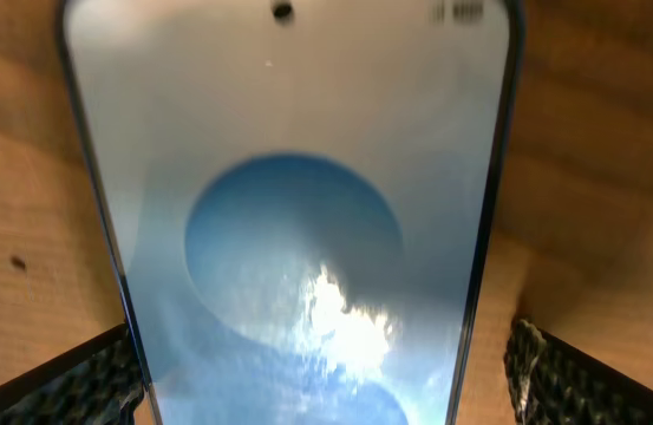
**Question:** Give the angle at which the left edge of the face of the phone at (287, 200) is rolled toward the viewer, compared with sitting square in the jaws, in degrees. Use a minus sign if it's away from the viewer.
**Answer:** 2

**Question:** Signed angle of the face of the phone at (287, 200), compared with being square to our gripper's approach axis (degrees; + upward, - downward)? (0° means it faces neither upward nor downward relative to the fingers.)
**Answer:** 5

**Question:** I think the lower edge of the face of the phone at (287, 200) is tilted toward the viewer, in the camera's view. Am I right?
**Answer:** no

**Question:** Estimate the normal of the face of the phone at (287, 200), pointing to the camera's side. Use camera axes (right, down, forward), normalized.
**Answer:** (0.02, 0.36, -0.93)

